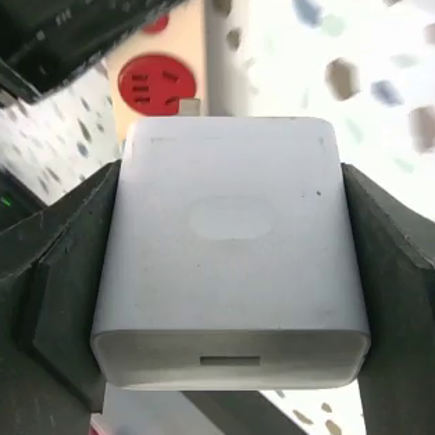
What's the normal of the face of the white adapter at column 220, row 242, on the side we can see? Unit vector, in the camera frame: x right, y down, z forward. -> (0.00, -0.51, -0.86)
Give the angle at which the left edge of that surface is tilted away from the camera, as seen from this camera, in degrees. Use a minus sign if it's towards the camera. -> 0
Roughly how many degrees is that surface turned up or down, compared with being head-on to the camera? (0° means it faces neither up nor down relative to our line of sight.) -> up by 28°
